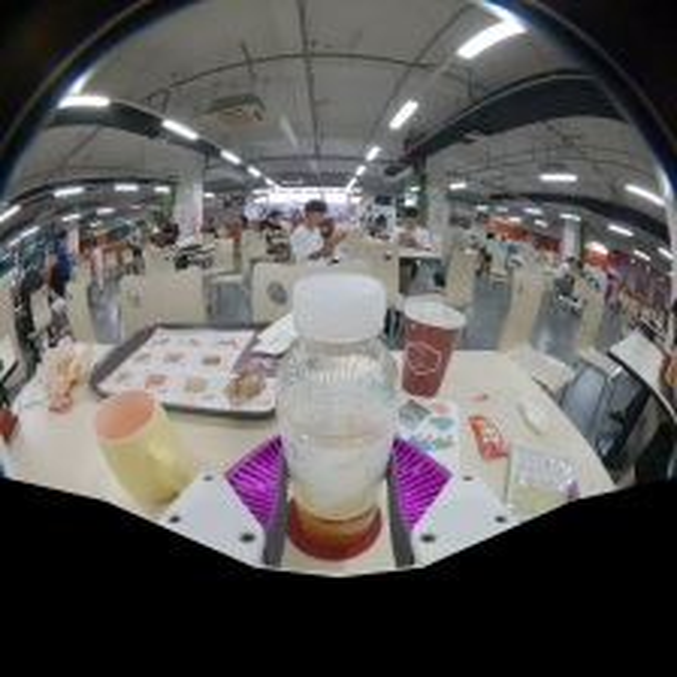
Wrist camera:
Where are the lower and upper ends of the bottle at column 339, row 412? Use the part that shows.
column 340, row 545 and column 337, row 276
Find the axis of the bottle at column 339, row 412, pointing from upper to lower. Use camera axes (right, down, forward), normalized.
(0.01, 0.95, 0.31)
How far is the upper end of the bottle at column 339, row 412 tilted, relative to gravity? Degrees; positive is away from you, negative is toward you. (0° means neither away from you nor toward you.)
5
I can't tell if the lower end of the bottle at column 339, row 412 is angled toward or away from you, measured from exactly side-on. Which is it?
away
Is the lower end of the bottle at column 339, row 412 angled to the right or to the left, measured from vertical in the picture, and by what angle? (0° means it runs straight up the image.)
1 deg right
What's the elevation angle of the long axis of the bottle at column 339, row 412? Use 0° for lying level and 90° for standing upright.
84 deg
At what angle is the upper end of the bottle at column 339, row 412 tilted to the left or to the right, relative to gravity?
4 deg left
